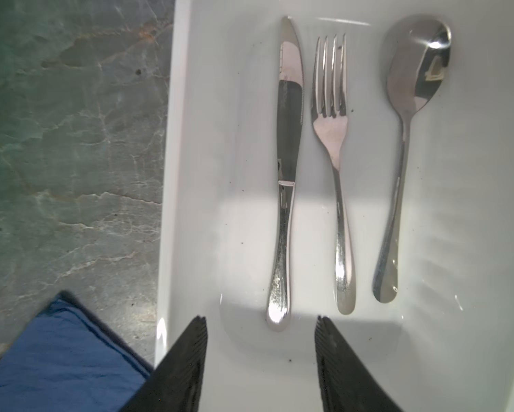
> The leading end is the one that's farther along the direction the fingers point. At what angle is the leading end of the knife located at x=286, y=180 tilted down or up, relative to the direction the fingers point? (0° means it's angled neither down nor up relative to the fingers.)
Up by 71 degrees.
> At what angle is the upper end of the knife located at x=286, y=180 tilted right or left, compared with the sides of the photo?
Right by 3 degrees.
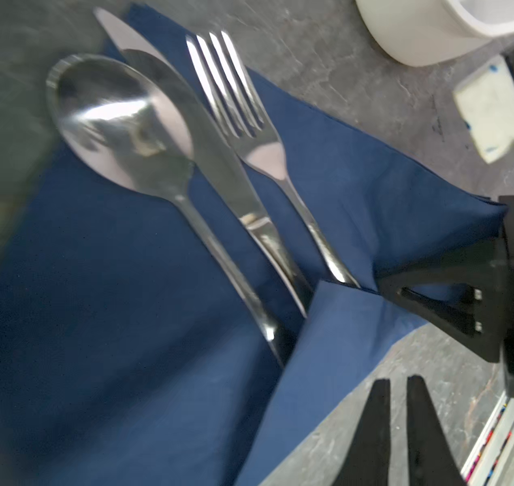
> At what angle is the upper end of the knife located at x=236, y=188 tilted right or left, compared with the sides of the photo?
Left by 32 degrees.
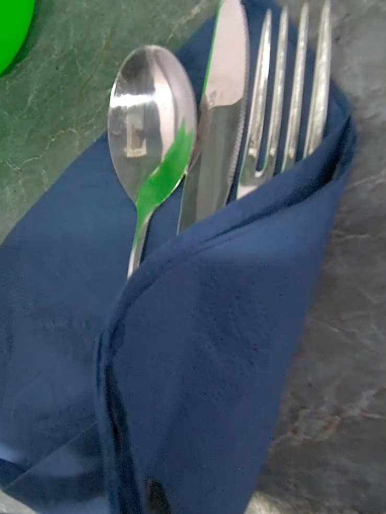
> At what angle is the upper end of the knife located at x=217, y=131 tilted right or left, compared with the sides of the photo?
Right by 10 degrees.
